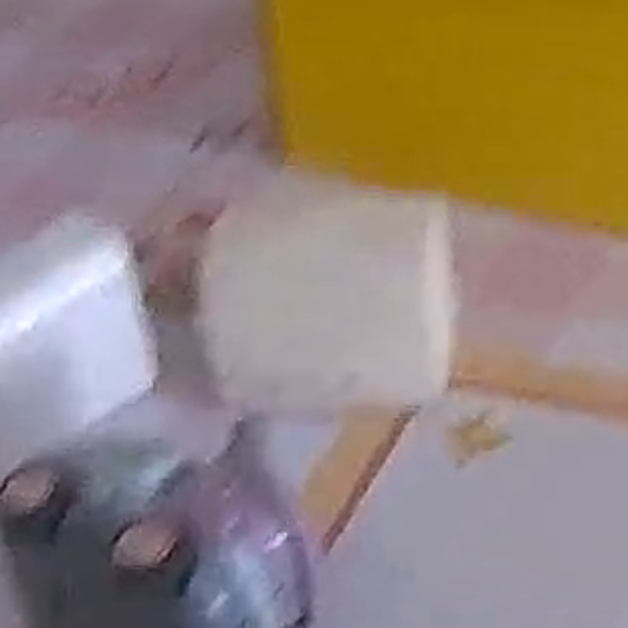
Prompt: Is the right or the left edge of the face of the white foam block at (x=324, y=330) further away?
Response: Left.

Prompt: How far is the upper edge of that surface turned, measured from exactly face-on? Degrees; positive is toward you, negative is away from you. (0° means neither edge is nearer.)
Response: 33

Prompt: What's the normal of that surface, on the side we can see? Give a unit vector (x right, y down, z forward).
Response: x=-0.15, y=0.53, z=-0.84

